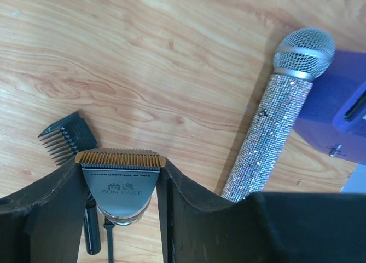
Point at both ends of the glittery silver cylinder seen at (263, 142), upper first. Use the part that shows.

(291, 76) and (236, 204)

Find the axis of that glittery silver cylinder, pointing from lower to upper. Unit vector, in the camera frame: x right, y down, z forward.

[0.32, -0.93, -0.18]

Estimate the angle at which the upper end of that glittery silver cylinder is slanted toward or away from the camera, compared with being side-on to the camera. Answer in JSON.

{"direction": "toward", "degrees": 7}

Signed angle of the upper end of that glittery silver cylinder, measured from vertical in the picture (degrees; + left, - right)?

-23

